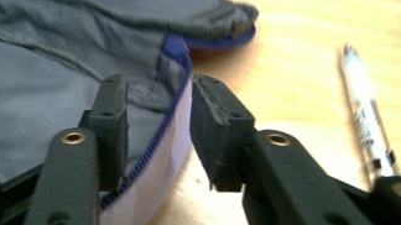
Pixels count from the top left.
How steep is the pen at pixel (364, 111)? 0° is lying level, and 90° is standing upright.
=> 1 deg
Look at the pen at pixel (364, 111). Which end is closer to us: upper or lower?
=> Lower
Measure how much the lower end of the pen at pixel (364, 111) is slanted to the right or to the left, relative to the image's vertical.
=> Right by 16 deg
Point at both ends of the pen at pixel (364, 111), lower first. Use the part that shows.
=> (385, 185) and (346, 45)
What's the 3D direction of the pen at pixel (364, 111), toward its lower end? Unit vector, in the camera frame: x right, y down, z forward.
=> (-0.17, 0.78, -0.61)
